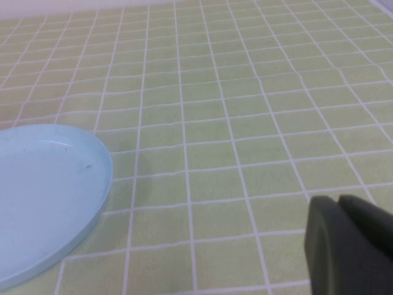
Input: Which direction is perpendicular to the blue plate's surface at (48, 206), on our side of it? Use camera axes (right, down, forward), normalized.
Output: (-0.08, -0.77, -0.63)
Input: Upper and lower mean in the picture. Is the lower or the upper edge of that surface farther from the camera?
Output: upper
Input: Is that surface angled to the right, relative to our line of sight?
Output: no
